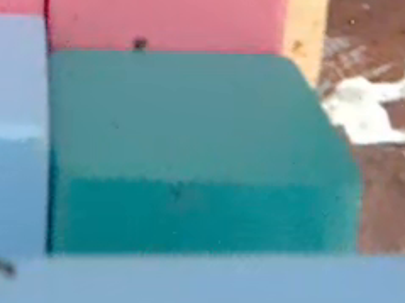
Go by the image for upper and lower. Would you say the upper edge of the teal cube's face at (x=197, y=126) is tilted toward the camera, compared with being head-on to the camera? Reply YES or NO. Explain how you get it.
Normal (right, down, forward): x=0.11, y=-0.86, z=-0.50
Result: NO

